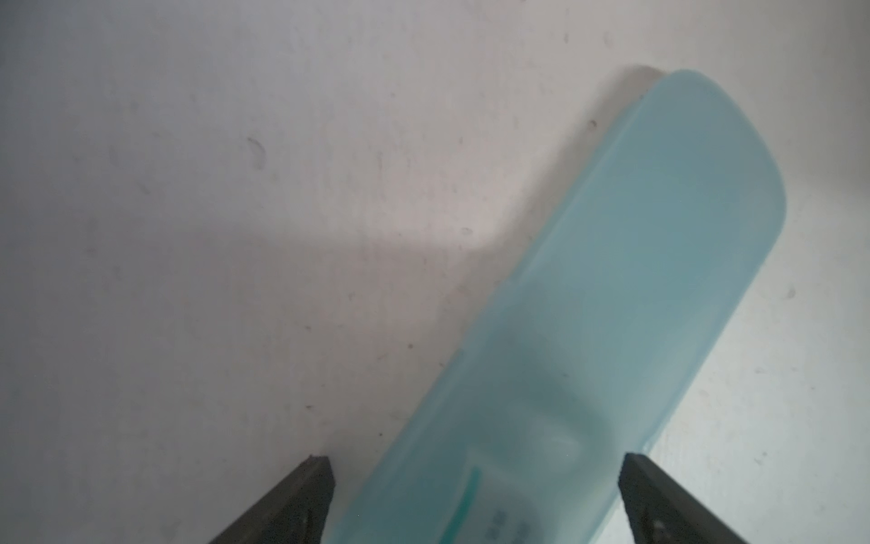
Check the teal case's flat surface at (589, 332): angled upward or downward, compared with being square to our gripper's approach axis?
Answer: Up
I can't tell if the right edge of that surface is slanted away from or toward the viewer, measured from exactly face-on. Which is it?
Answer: Away
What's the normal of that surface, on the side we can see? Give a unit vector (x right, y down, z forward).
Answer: x=0.15, y=-0.02, z=-0.99
